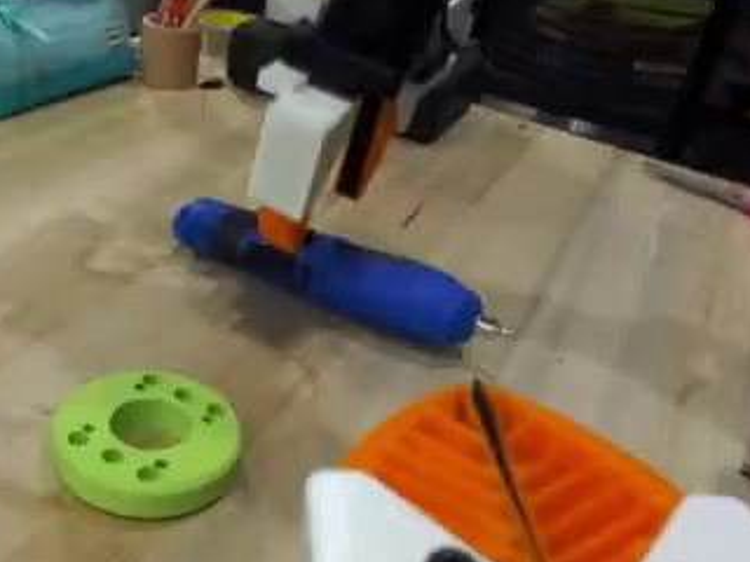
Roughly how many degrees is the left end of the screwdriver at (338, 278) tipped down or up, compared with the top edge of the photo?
Up by 19°.
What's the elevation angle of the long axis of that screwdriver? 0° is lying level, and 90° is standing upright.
2°.
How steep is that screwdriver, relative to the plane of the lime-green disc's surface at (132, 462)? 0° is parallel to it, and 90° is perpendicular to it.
3°.
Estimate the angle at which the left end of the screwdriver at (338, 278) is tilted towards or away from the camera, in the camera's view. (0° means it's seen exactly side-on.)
Away by 18°.
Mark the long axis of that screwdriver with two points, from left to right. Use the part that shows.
(173, 221) and (506, 336)
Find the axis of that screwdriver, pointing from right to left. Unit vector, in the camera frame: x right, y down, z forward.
(-0.91, -0.32, 0.26)
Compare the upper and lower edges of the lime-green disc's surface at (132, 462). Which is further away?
Upper.
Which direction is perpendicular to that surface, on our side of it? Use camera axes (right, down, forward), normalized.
(0.21, -0.85, -0.48)
